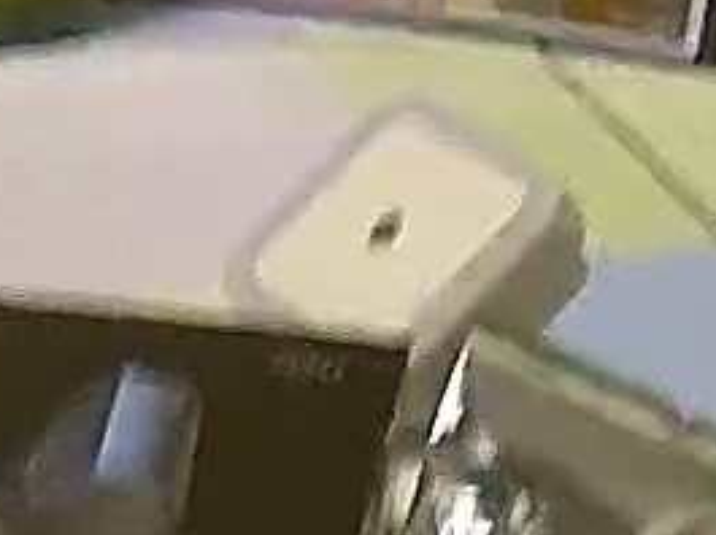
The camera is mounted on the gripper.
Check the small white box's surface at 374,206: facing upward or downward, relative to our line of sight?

Up.

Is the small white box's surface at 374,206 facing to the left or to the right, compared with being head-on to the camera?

Left.

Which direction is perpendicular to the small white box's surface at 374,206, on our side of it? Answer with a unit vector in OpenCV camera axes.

(-0.41, -0.62, -0.67)

